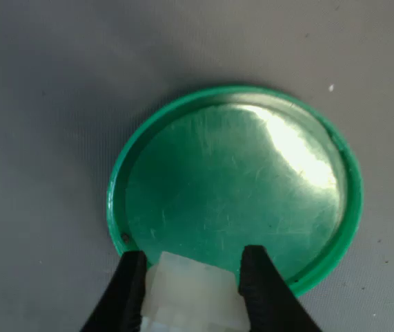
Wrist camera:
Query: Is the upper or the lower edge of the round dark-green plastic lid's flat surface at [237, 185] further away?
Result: Lower.
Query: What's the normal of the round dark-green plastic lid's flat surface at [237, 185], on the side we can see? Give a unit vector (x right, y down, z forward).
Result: (0.04, 0.37, -0.93)
